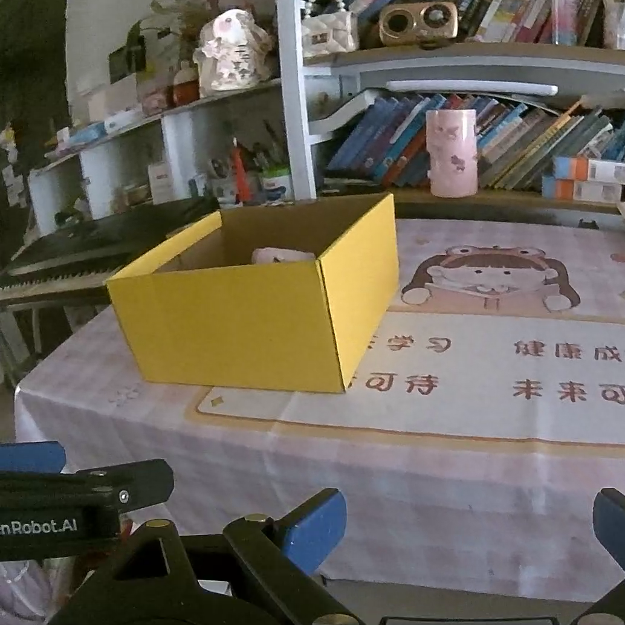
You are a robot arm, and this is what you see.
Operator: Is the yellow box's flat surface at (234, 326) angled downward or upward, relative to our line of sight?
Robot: down
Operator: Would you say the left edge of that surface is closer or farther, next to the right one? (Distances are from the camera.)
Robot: farther
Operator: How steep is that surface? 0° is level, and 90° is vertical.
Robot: 89 deg
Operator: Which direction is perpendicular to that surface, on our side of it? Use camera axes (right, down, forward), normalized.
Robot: [-0.36, 0.48, -0.80]
